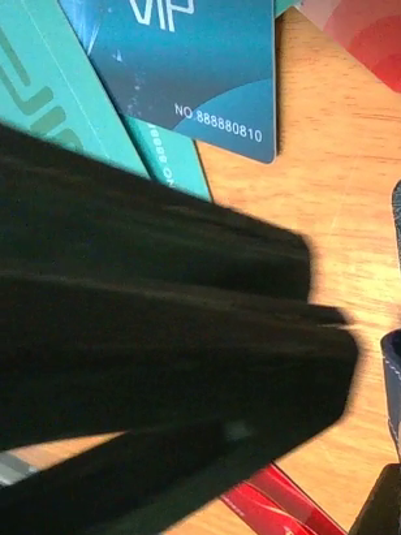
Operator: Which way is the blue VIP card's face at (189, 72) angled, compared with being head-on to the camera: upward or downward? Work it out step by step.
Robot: Normal (right, down, forward): x=-0.71, y=0.43, z=-0.56
Result: downward
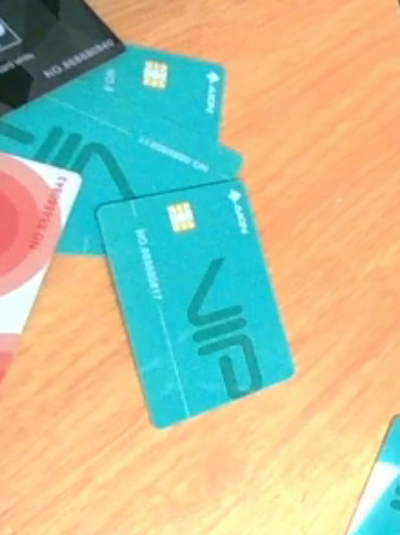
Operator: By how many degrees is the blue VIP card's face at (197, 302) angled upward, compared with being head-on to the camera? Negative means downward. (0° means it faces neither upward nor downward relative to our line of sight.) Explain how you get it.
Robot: Normal (right, down, forward): x=0.25, y=-0.11, z=-0.96
Result: 4
